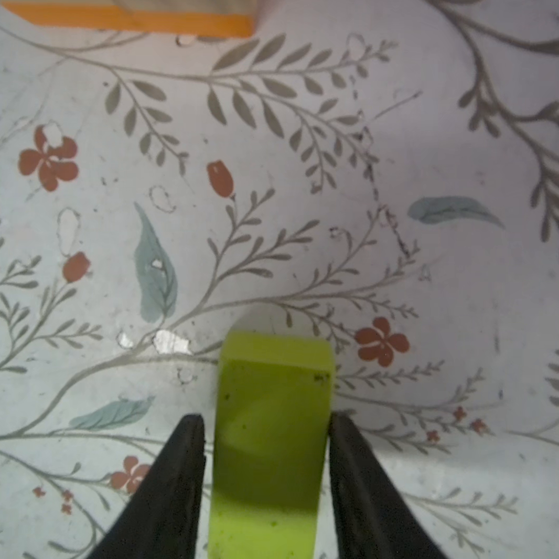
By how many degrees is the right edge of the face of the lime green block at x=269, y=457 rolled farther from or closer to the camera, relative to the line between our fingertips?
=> Closer by 3°.
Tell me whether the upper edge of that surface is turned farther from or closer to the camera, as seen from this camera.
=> Closer.
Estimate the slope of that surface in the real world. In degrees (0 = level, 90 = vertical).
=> 1°.
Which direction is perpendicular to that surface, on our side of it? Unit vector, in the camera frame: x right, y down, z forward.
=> (-0.01, 0.28, -0.96)
